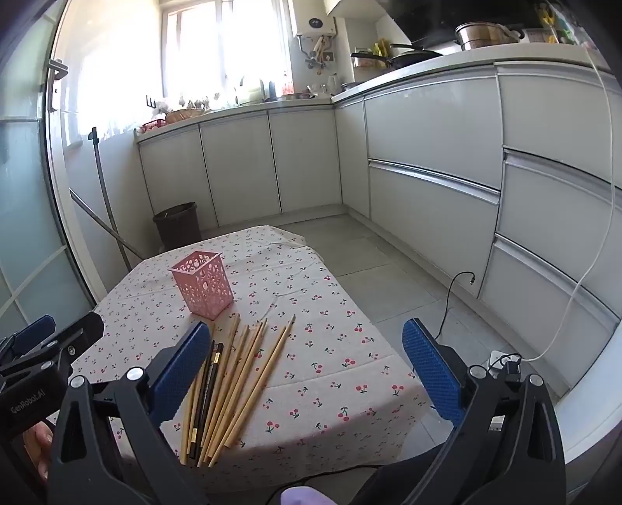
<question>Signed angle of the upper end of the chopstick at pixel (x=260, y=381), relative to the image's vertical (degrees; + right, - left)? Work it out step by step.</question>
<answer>Ends: upper (x=294, y=314); lower (x=226, y=446)
Result: 27</answer>
